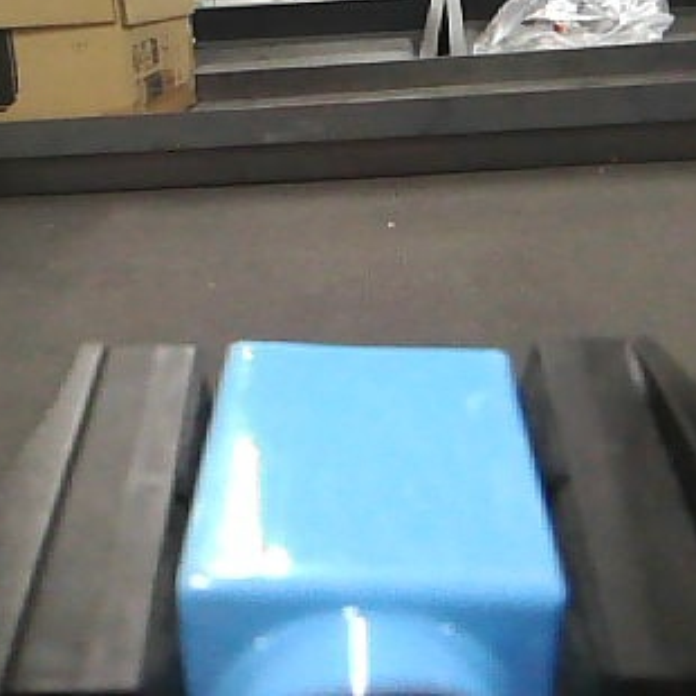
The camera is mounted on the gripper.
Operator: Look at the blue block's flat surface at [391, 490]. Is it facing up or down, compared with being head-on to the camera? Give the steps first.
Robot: Normal (right, down, forward): [0.02, -0.85, -0.53]
Result: up
